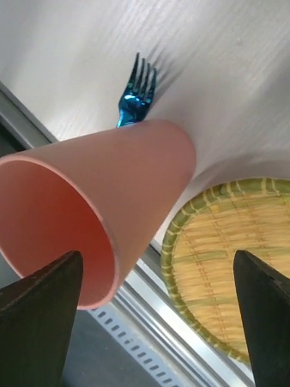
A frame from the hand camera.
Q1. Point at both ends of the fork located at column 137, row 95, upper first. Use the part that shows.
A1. column 150, row 58 and column 125, row 129

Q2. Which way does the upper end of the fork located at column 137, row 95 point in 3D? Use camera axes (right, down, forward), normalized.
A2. (0.34, -0.76, -0.55)

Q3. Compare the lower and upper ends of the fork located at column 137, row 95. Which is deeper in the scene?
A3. The lower end.

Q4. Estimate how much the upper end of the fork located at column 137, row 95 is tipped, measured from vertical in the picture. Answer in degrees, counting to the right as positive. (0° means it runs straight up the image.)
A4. 19

